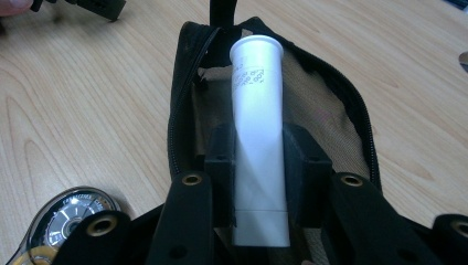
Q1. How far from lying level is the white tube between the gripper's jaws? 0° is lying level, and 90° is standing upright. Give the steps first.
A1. Ends: upper <256, 35>; lower <262, 246>
Axis, lower to upper (right, down, forward): [0.00, -0.96, 0.29]
Up: [0.07, -0.50, -0.86]
Result: 13°

